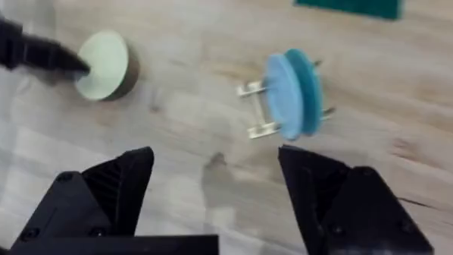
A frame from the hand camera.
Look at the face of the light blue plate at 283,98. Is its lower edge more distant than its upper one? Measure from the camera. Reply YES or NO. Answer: YES
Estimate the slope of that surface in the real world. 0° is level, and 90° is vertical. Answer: 81 degrees
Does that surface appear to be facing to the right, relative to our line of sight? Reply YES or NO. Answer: NO
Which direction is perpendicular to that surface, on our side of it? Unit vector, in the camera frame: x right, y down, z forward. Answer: (-0.96, 0.23, -0.13)
